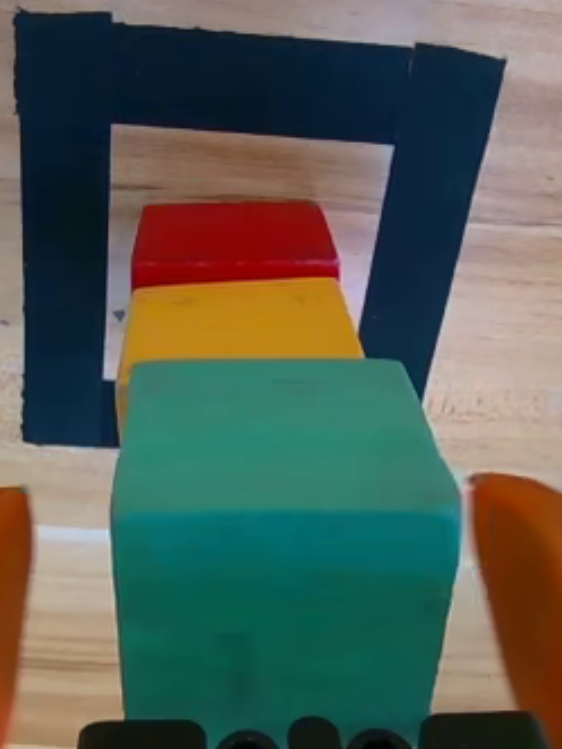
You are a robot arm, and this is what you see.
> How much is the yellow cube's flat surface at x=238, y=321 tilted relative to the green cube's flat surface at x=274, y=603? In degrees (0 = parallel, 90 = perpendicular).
85 degrees
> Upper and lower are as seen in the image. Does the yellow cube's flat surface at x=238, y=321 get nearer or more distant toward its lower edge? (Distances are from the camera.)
nearer
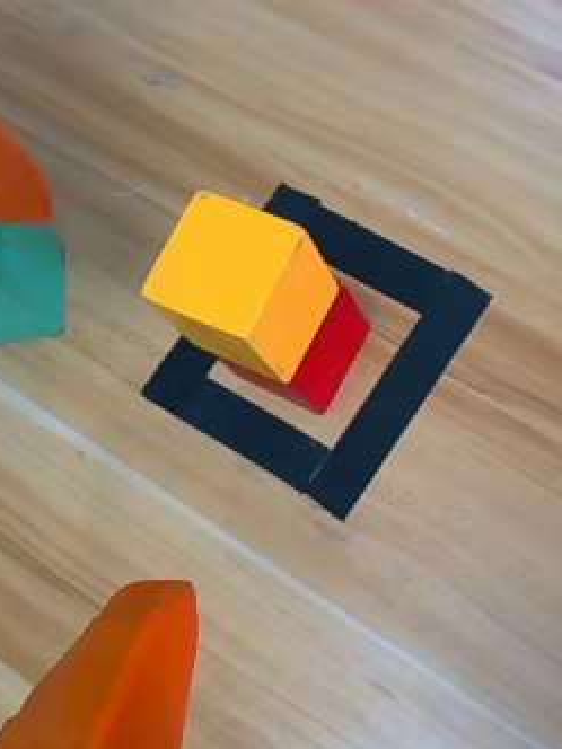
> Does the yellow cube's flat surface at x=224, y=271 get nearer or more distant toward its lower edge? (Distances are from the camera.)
nearer
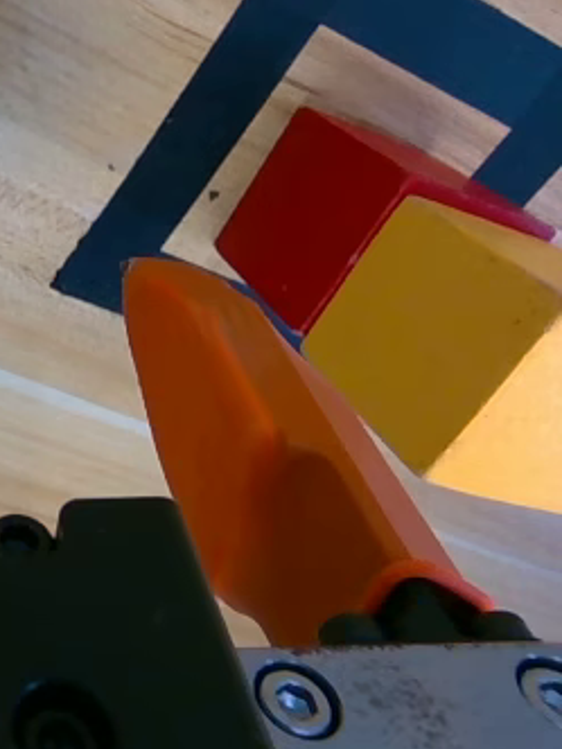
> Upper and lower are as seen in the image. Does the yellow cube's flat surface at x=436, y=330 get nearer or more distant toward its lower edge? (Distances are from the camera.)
nearer
